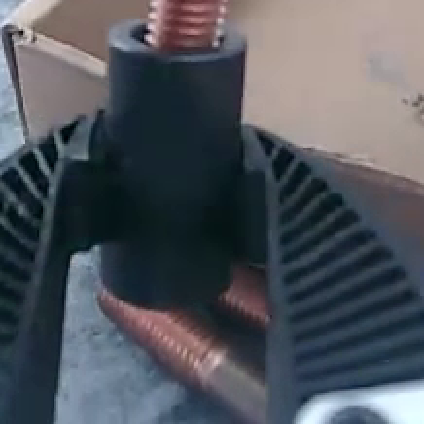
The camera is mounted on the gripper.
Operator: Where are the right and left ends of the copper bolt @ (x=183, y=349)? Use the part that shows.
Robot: (x=272, y=405) and (x=97, y=296)
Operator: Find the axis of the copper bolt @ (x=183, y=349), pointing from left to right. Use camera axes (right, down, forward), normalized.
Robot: [0.77, 0.36, -0.53]
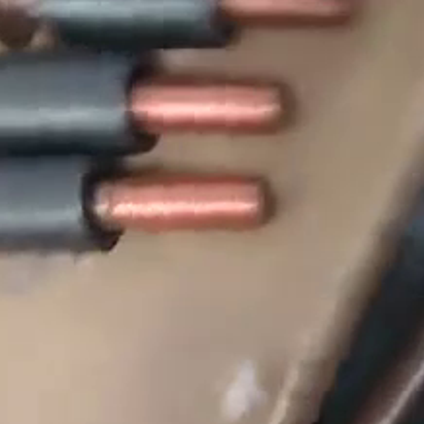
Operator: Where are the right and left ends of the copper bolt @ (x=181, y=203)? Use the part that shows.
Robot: (x=271, y=201) and (x=89, y=204)
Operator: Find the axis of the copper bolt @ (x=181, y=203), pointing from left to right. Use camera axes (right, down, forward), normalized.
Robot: [0.96, -0.03, -0.29]
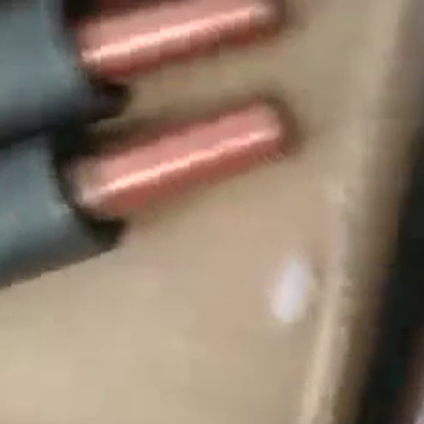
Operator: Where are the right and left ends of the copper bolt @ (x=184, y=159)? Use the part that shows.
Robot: (x=289, y=121) and (x=73, y=200)
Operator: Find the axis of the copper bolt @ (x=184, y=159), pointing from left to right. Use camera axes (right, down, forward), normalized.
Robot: [0.90, -0.36, -0.25]
